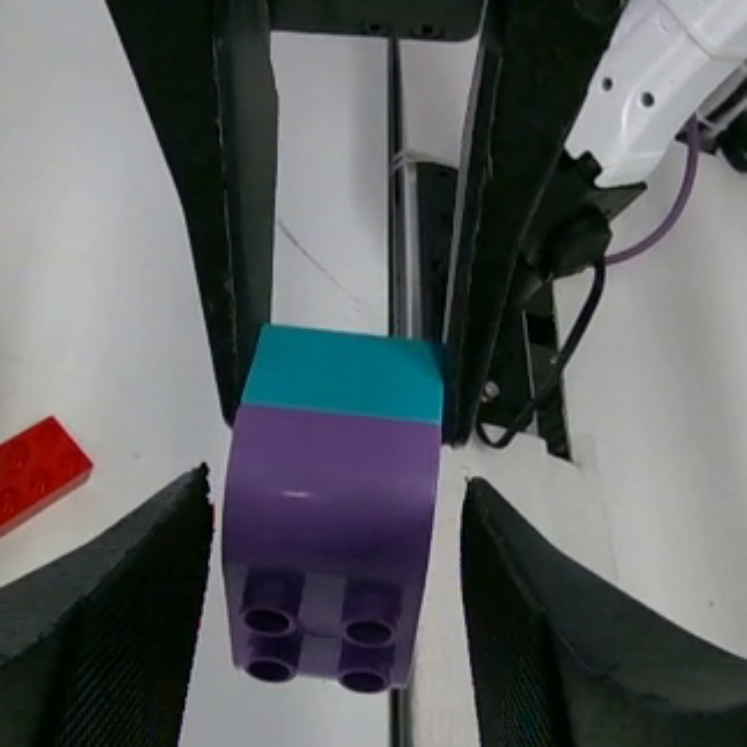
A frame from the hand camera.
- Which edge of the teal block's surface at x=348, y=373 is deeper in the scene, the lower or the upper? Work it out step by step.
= Normal (right, down, forward): (0.07, -0.68, -0.73)
Result: the upper edge
